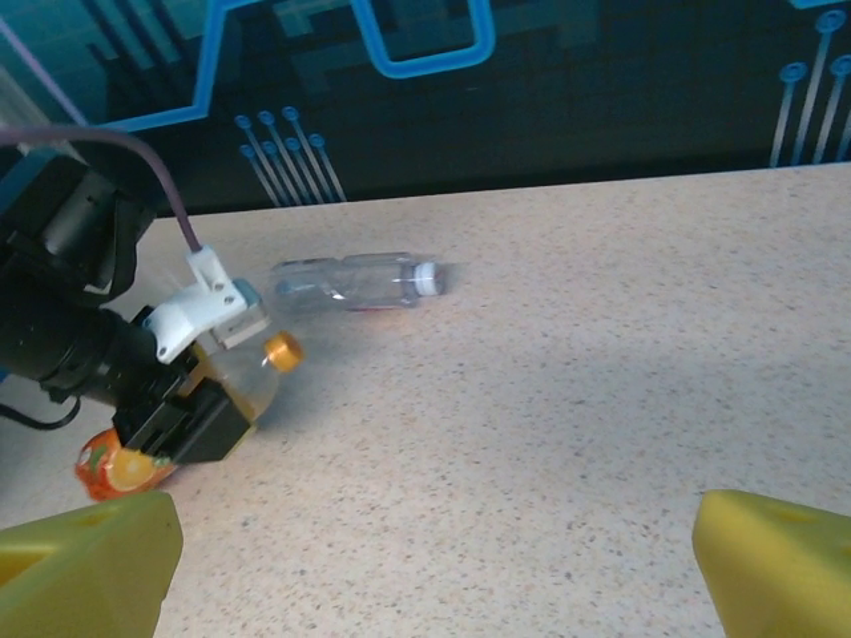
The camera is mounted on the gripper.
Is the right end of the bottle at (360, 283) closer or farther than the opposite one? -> closer
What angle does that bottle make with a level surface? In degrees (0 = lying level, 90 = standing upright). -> 2°
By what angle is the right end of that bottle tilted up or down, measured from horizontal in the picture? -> 2° up
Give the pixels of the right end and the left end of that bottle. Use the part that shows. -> (444, 280) and (272, 286)
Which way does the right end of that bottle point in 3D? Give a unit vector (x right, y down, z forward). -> x=0.95, y=0.00, z=-0.32
